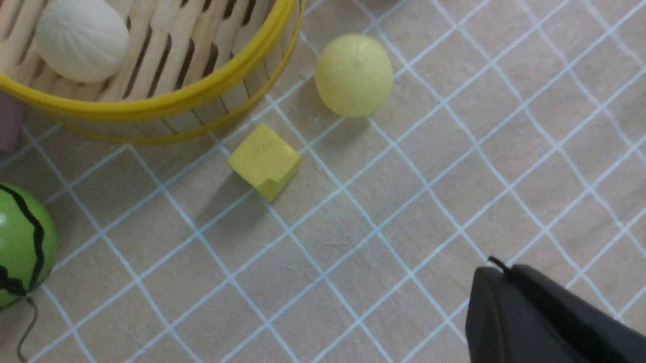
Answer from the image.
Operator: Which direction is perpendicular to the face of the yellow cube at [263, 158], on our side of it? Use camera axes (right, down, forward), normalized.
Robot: [0.04, -0.21, -0.98]
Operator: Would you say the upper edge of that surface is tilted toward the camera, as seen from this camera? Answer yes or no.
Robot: no
